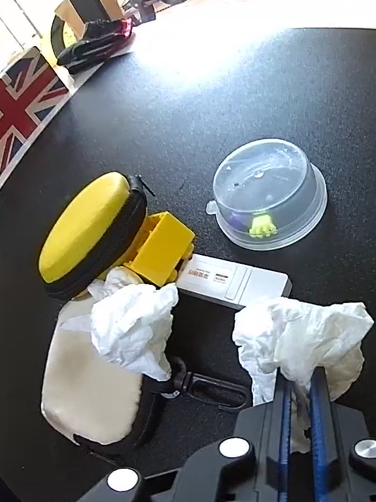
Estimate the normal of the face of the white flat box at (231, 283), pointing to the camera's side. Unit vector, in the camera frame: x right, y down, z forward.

x=-0.48, y=-0.49, z=-0.73

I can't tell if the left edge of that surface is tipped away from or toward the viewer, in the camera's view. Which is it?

away

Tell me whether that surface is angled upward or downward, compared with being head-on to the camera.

up

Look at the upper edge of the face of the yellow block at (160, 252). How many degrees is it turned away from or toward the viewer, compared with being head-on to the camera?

2° toward

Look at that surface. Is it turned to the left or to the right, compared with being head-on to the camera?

right

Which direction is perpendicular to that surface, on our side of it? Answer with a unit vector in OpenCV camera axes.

x=0.41, y=0.04, z=-0.91

